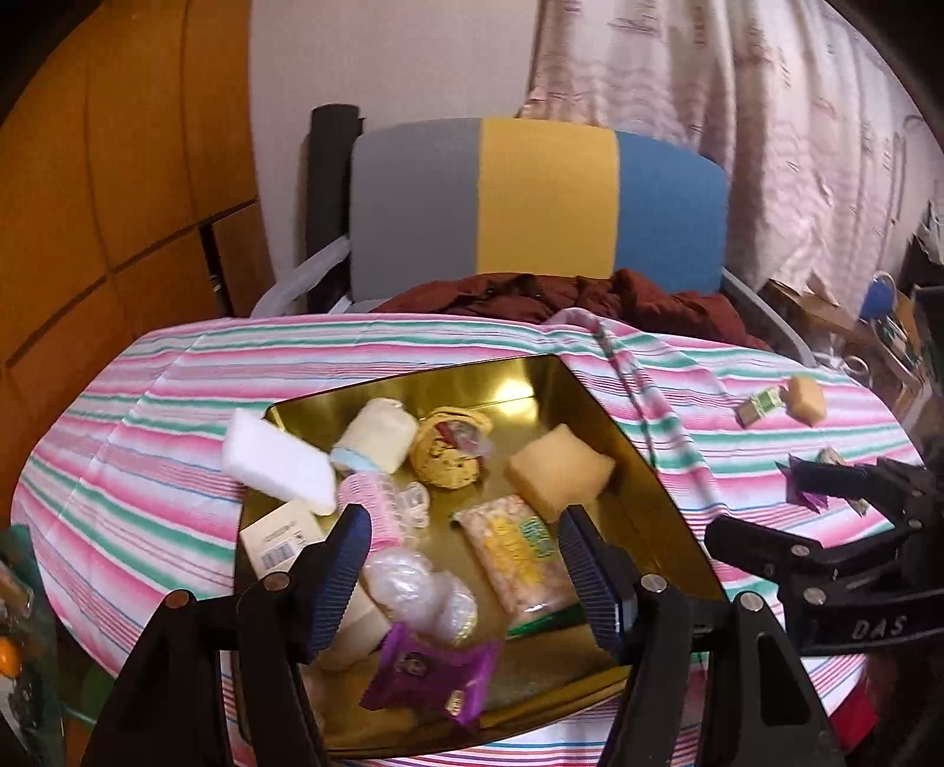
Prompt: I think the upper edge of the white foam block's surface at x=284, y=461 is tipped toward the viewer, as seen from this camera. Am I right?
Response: no

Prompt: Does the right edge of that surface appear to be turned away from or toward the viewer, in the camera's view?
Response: away from the viewer

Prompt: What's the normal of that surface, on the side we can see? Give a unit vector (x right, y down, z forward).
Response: [0.77, -0.59, -0.24]

